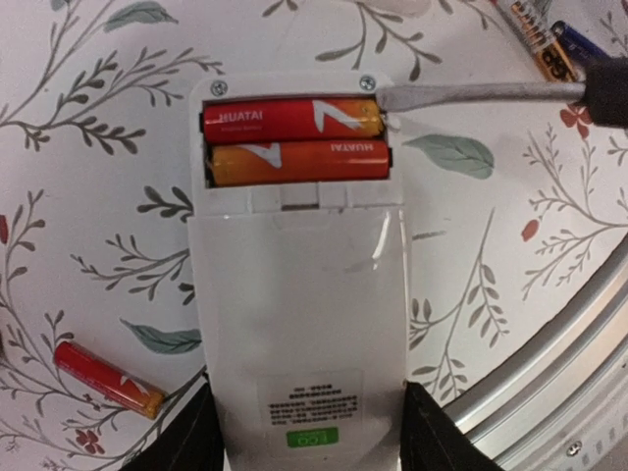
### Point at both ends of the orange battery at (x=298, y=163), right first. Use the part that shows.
(x=389, y=161) and (x=208, y=168)

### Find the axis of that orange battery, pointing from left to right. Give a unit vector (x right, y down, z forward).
[1.00, -0.05, 0.08]

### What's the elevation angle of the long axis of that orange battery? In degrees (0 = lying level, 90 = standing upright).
3 deg

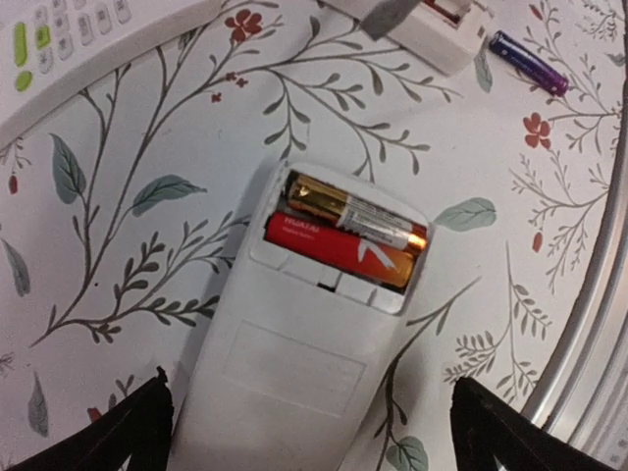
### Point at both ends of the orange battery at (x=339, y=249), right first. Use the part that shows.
(x=411, y=275) and (x=267, y=224)

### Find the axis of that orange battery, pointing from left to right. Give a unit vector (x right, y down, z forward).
[0.94, 0.33, 0.05]

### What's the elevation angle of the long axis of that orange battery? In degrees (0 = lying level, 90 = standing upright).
1 deg

